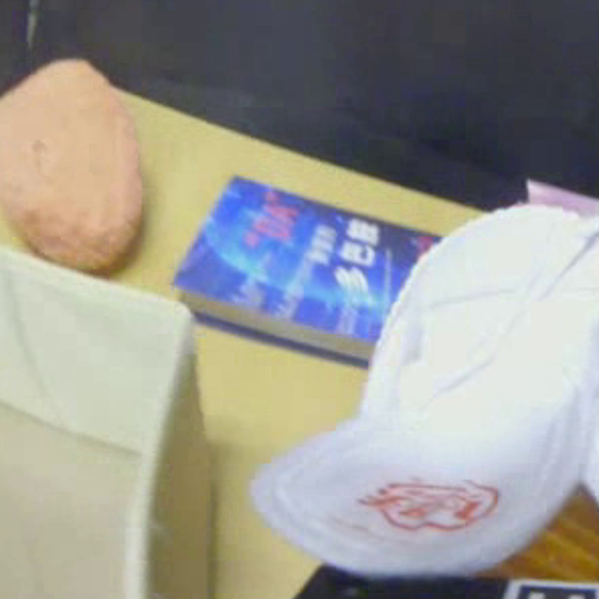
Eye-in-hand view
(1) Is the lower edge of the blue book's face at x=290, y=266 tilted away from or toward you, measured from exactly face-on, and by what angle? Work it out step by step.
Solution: Normal (right, down, forward): (0.16, -0.68, -0.71)
Result: 47 deg toward me
